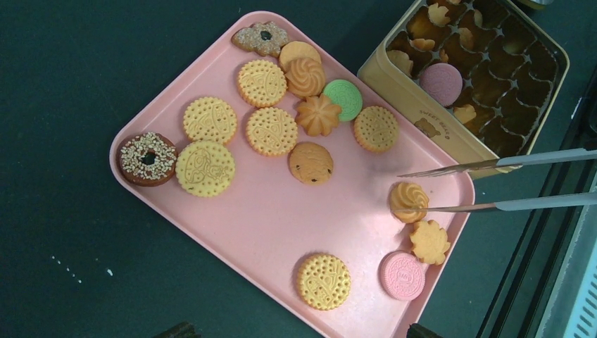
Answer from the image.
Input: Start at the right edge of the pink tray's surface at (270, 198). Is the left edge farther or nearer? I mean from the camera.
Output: Nearer
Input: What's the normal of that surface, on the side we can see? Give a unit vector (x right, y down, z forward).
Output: (0.26, -0.22, -0.94)
